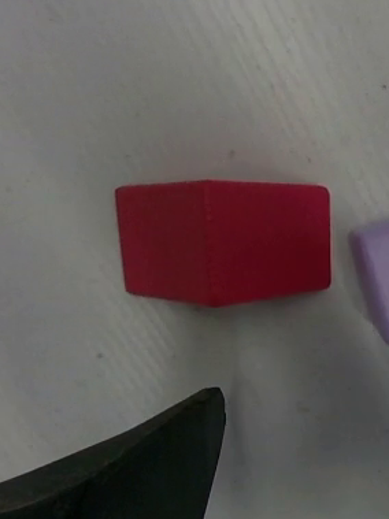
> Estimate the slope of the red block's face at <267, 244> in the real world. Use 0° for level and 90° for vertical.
42°
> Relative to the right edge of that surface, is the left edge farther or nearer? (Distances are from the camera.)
nearer
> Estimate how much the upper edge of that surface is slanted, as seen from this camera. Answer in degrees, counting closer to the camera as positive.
3
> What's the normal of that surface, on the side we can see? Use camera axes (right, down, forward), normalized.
[0.52, 0.05, -0.85]
